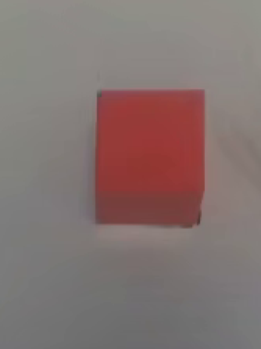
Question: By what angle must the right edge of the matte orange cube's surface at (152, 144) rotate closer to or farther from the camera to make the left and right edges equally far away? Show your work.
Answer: Normal (right, down, forward): (-0.03, -0.31, -0.95)
Result: 0 degrees

